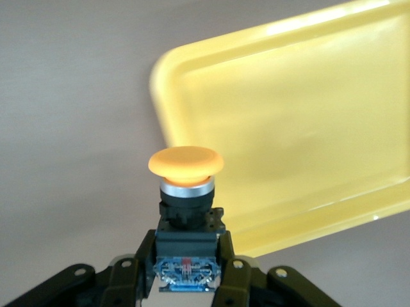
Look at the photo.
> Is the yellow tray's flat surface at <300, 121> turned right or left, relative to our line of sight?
Right.
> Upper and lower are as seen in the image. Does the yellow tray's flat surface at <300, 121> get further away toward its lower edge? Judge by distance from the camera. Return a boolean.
True
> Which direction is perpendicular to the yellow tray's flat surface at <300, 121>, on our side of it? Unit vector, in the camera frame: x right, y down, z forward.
x=0.12, y=0.27, z=-0.96
